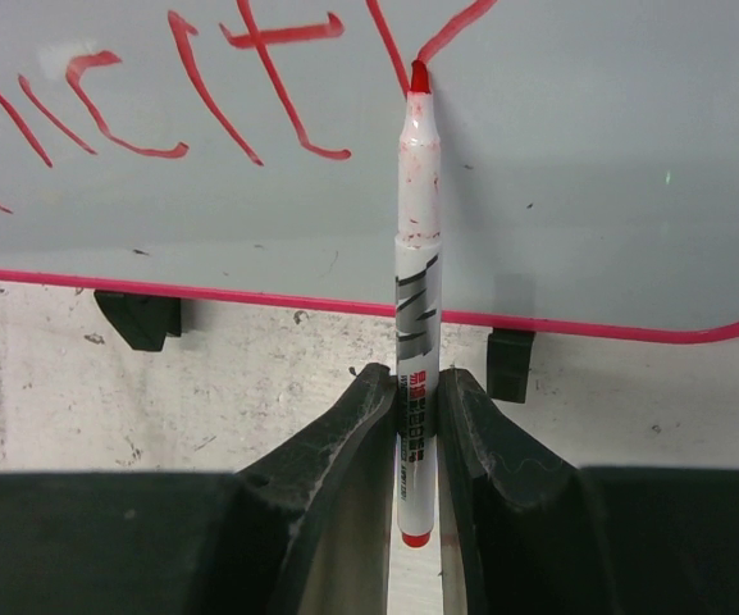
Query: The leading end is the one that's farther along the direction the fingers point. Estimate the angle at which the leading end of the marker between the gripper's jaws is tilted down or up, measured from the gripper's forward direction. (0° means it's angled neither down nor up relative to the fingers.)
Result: 63° up
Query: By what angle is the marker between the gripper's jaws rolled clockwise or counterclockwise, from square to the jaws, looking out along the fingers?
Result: 1° clockwise
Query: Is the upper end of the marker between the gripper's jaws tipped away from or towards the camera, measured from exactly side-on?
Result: towards
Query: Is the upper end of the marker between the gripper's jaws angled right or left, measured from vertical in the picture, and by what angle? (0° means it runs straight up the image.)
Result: 0°
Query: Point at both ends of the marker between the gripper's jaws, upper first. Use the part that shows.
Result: 419,60 and 416,546
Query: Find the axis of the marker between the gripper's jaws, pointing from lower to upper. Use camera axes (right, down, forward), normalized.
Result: [-0.03, -0.92, -0.39]
